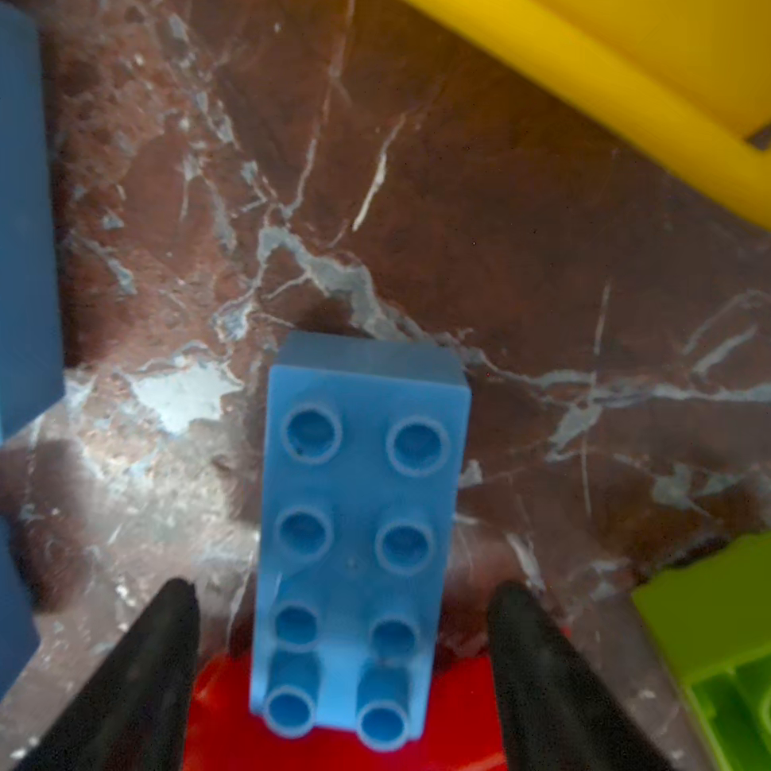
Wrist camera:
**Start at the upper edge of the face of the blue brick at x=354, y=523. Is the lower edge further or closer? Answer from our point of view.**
further

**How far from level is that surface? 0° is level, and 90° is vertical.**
3 deg

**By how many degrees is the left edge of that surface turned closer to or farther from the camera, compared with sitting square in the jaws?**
farther by 4 deg

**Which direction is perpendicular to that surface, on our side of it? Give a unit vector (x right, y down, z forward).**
[0.02, 0.32, -0.95]

